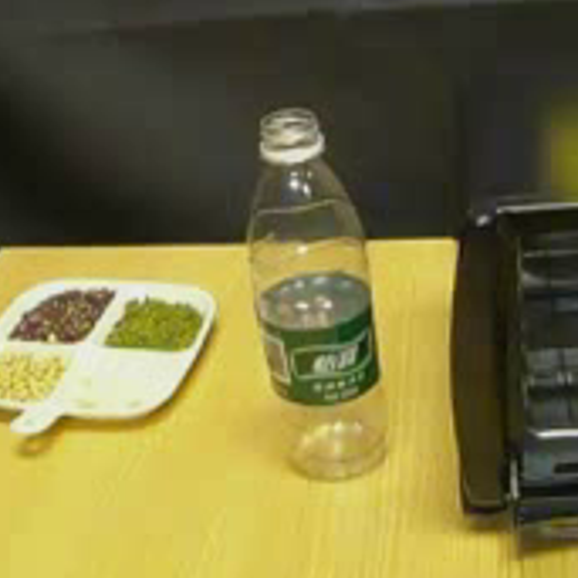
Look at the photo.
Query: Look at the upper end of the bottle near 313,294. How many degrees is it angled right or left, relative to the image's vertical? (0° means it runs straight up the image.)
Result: left by 9°
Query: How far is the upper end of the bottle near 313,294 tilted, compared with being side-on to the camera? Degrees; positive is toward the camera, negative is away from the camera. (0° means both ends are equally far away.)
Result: 22
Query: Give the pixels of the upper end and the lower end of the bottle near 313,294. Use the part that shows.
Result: 286,109 and 342,478
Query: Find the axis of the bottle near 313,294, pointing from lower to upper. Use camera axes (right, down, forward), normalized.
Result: (-0.13, -0.93, -0.35)
